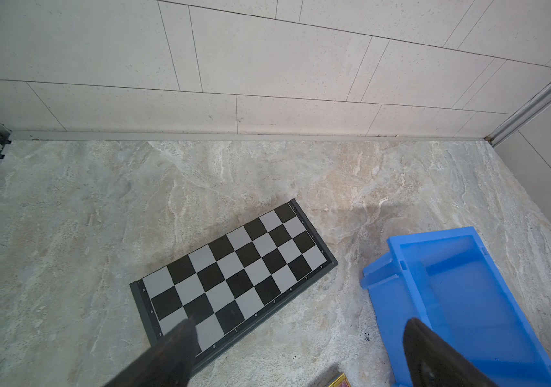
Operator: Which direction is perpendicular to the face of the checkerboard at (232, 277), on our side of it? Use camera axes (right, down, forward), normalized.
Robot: [0.11, -0.53, -0.84]
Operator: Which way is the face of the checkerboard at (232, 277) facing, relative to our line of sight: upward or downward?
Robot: upward
